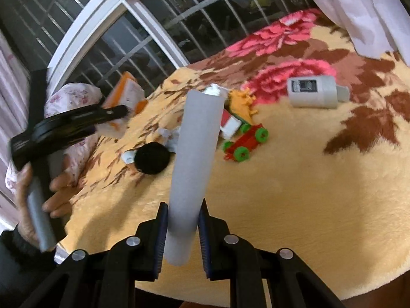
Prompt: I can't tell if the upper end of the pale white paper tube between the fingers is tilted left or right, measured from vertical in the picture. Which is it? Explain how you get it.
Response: Ends: upper (207,92); lower (174,265)
Result: right

